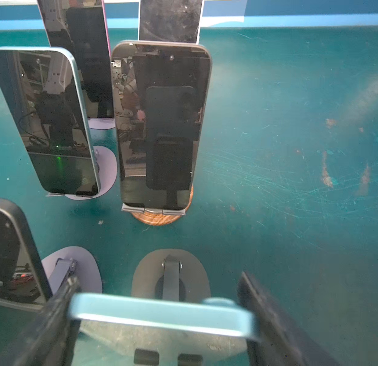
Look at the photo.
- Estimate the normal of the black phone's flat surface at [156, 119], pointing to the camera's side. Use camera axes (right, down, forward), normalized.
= (0.05, 0.63, -0.77)
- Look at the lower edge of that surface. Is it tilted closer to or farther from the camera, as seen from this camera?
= farther
